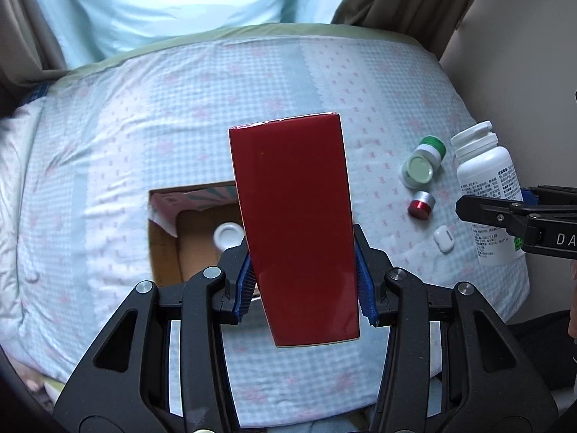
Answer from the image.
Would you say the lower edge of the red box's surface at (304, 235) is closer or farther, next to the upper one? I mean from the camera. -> Farther.
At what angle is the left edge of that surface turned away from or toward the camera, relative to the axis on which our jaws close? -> 0°.
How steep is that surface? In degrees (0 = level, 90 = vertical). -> 28°.
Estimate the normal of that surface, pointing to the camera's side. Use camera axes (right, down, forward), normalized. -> (-0.06, 0.26, -0.96)
